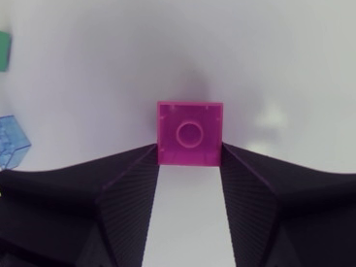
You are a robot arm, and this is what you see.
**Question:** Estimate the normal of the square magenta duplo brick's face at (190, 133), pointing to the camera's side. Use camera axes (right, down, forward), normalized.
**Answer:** x=-0.07, y=0.12, z=-0.99

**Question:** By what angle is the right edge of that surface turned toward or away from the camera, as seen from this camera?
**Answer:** toward the camera by 1°

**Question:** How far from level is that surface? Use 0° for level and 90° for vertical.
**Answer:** 5°

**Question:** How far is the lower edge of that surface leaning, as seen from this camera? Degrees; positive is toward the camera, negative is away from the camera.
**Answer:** -7

